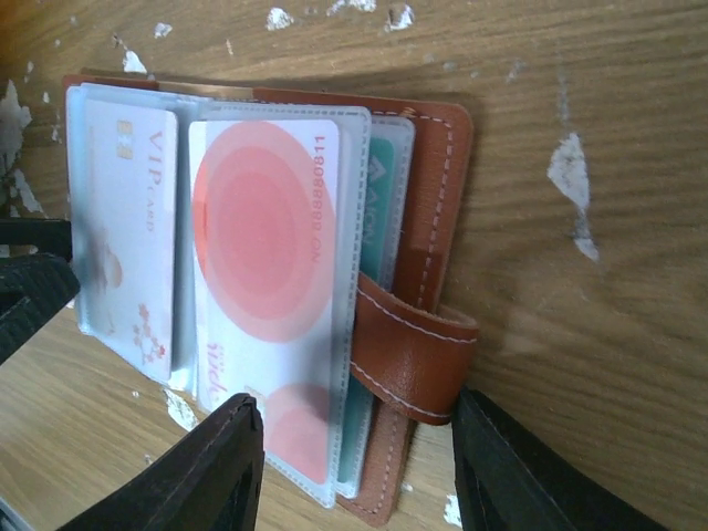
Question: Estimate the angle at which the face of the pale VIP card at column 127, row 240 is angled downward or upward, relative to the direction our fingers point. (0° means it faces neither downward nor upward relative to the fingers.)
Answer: 16 deg upward

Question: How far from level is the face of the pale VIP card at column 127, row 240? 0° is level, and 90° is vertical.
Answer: 1 deg

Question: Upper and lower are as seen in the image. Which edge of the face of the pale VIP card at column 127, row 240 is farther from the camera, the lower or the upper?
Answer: the lower edge

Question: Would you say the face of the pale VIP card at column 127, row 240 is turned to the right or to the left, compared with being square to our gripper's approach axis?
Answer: to the left

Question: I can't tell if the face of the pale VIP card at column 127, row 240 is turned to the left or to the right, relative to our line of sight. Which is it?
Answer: to the left

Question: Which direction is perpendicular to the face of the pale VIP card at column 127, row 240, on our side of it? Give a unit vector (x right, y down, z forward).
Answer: [-0.57, 0.15, -0.81]

